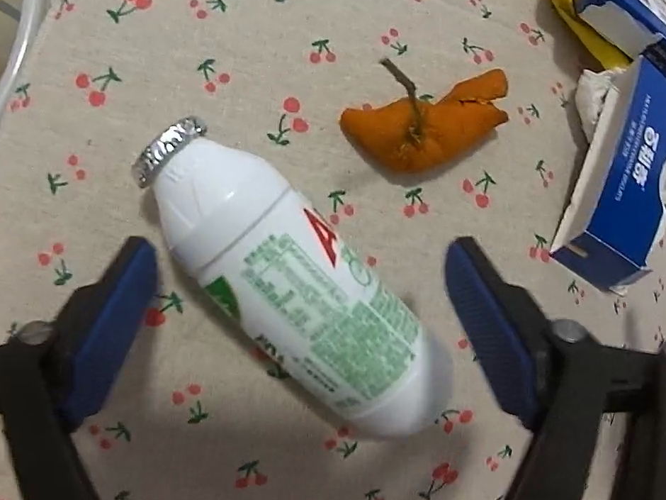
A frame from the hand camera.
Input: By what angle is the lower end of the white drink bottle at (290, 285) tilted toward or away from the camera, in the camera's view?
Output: Away from the camera by 13 degrees.
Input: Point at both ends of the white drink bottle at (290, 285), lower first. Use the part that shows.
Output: (430, 424) and (161, 133)
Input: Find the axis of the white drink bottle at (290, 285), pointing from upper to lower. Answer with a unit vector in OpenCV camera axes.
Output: [0.65, 0.73, 0.18]
